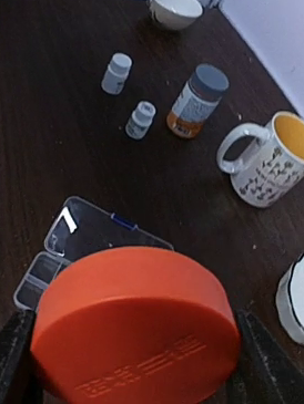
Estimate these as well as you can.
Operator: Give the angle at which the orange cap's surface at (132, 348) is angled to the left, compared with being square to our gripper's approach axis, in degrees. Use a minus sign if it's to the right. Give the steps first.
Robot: Normal (right, down, forward): (0.12, 0.45, -0.89)
Fingers: (-0.04, -0.55, 0.83)
Result: -4
